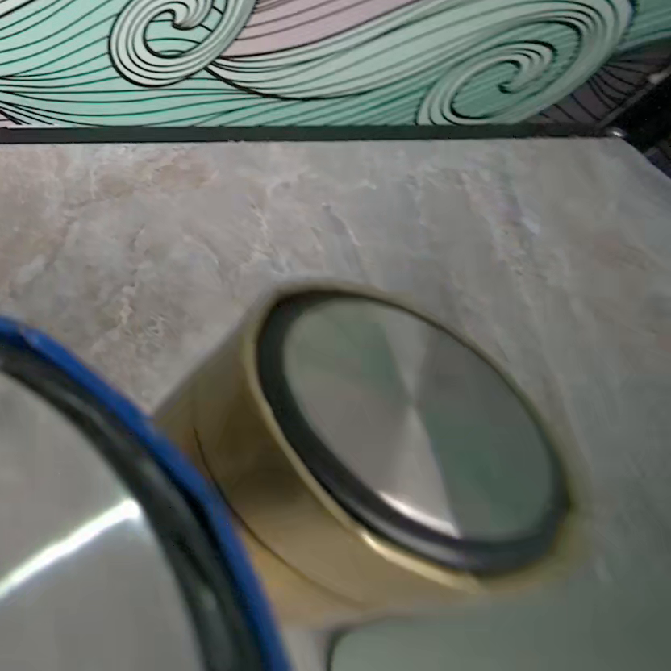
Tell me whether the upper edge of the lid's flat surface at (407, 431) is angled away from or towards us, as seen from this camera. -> away from us
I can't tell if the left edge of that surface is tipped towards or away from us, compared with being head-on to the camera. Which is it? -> towards us
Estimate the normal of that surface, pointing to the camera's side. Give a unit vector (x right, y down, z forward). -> (0.51, -0.45, -0.73)
